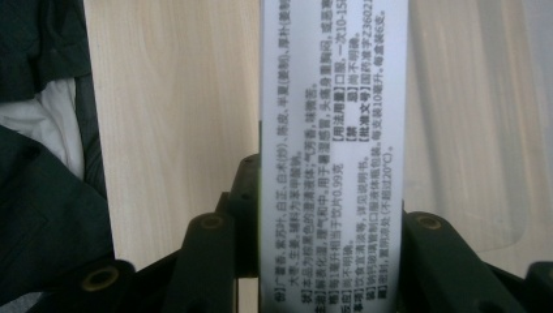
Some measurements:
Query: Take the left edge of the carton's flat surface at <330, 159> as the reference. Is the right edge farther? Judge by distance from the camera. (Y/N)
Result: Y
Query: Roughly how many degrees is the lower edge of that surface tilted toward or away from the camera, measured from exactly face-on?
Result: 5° away from the camera
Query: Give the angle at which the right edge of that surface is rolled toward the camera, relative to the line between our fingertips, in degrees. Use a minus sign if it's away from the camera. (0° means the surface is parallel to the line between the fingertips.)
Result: -5
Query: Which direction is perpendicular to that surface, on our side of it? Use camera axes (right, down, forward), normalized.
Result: [0.10, 0.08, -0.99]
